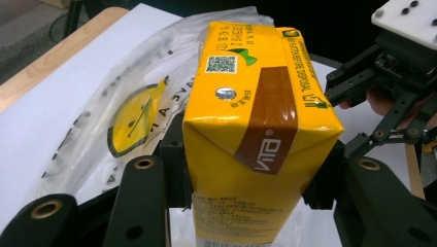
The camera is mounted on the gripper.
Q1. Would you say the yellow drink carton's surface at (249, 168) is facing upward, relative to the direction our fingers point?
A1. Nope

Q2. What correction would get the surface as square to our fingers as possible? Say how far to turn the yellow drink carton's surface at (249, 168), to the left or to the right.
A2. Turn it 3° to the right

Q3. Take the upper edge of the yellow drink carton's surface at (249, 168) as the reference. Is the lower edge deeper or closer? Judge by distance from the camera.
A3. Deeper

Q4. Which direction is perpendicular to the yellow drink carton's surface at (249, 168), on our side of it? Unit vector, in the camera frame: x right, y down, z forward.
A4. (-0.05, 0.66, -0.75)

